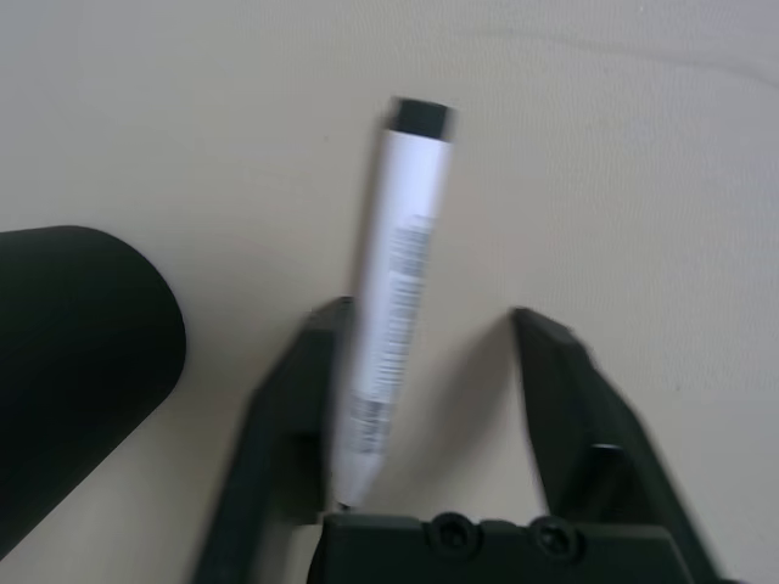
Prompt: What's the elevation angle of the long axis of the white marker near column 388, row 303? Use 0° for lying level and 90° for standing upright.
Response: 2°.

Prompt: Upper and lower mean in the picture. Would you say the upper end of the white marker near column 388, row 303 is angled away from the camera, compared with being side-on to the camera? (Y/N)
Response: N

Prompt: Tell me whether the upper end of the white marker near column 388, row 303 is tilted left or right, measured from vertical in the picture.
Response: Right.

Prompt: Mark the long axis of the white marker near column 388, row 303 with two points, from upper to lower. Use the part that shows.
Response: column 428, row 102 and column 347, row 506

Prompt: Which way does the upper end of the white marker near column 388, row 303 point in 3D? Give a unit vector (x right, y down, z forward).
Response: [0.18, -0.93, -0.32]

